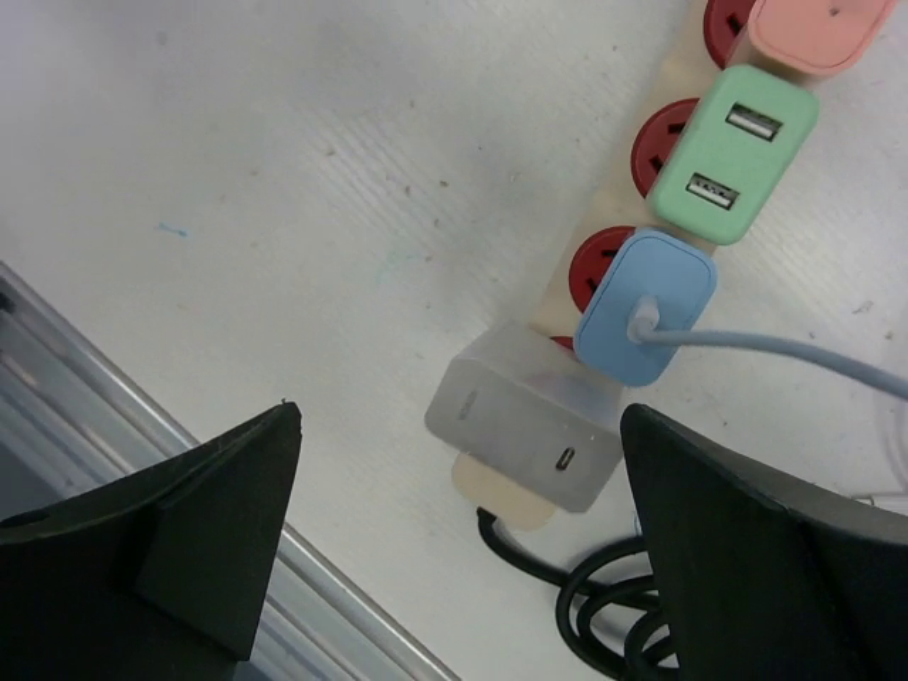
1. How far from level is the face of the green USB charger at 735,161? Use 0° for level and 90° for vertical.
3°
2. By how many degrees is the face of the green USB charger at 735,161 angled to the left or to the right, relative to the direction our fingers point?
to the left by 15°
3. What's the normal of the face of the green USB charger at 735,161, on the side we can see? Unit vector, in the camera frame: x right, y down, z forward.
x=-0.23, y=0.22, z=-0.95
